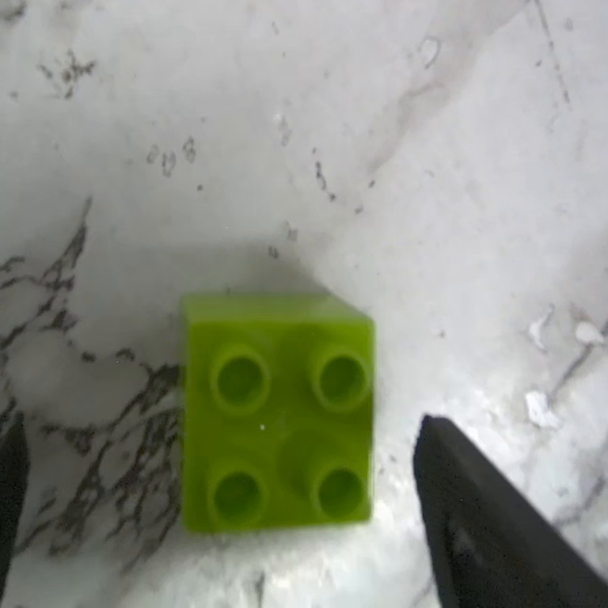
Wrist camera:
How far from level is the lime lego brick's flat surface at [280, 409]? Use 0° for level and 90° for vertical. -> 5°
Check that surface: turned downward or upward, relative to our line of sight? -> down
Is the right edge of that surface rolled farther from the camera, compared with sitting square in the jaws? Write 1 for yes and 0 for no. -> 1
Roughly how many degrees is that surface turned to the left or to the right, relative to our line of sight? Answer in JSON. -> {"direction": "right", "degrees": 18}
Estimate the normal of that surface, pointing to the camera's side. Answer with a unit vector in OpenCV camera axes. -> [0.34, 0.15, -0.93]
